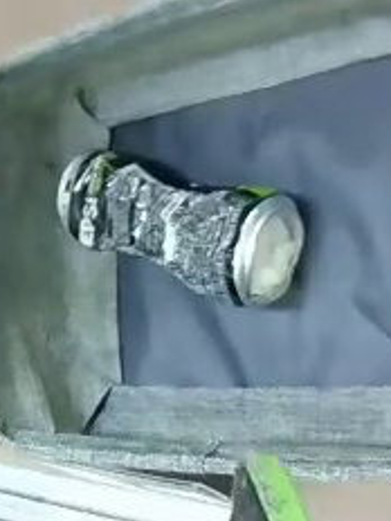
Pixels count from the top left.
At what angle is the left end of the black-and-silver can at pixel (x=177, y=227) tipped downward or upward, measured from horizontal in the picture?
Up by 19°
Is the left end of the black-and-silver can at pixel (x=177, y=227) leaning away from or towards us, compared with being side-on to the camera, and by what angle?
Away by 33°
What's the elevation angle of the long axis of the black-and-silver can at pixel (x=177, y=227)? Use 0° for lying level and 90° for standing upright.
2°
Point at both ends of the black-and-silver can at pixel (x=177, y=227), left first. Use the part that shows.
(x=58, y=187) and (x=297, y=268)
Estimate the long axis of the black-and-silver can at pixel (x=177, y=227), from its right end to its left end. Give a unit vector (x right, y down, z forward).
x=-0.81, y=-0.29, z=0.51
